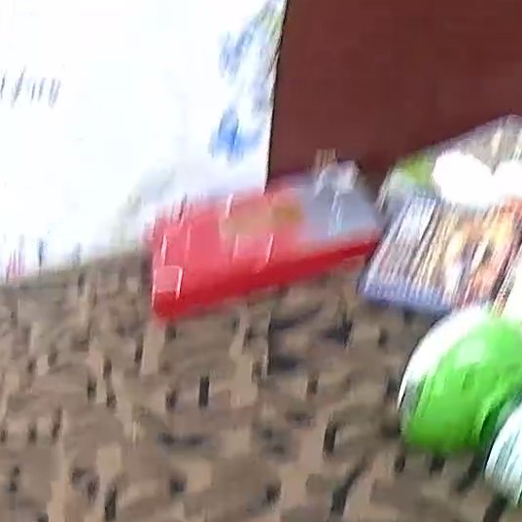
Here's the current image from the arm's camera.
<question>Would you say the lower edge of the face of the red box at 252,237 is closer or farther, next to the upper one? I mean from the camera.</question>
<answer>Closer</answer>
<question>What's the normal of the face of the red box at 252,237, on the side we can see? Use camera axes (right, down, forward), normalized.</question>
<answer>x=-0.17, y=-0.86, z=-0.48</answer>
